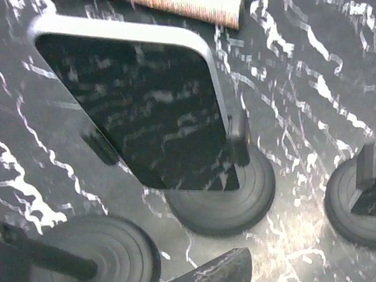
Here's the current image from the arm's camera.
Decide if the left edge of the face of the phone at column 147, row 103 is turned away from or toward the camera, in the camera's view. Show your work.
Normal (right, down, forward): (-0.14, 0.83, -0.54)
Result: away from the camera
